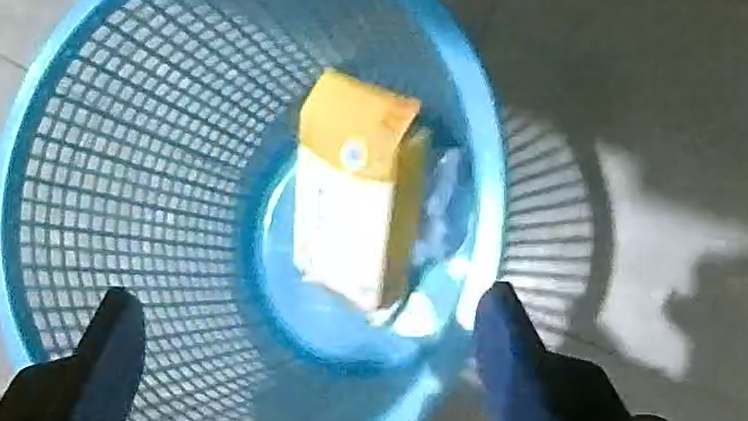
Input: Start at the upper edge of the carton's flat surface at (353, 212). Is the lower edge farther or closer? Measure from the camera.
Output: farther
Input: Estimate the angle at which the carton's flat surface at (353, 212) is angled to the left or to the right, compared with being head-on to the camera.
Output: 33° to the left
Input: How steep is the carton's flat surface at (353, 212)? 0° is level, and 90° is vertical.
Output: 26°
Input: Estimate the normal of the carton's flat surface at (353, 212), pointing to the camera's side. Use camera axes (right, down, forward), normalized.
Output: [-0.50, 0.30, -0.81]
